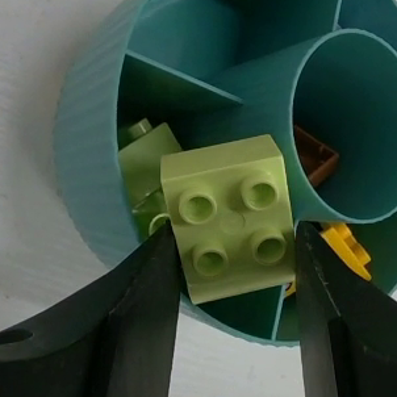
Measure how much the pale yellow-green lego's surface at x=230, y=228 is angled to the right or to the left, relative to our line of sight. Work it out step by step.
Normal (right, down, forward): x=0.03, y=0.25, z=-0.97
Result: 5° to the right

